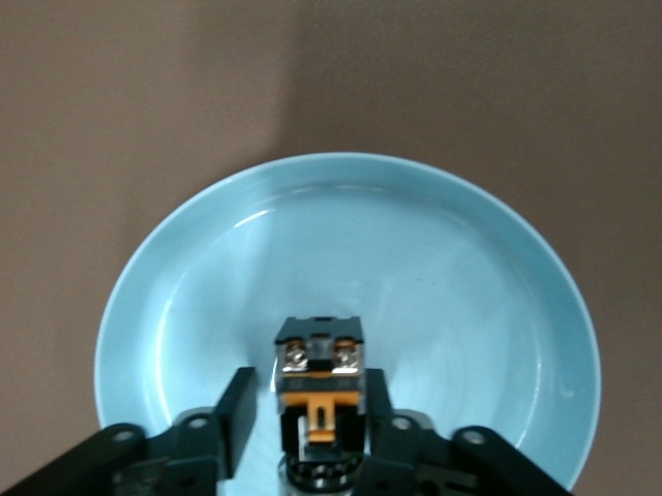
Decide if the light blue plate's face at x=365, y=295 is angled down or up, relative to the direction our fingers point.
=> Down
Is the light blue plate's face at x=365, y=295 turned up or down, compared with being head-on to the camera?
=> Down
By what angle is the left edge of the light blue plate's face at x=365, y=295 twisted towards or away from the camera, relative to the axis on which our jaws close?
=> 3° away
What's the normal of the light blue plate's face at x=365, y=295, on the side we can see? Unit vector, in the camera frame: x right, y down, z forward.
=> x=-0.06, y=0.24, z=-0.97
